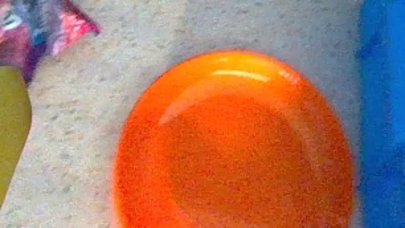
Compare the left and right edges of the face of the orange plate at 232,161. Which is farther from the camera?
Right
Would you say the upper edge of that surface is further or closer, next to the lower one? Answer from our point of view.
Further
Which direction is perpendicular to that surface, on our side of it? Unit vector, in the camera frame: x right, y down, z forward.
[0.16, -0.31, -0.94]
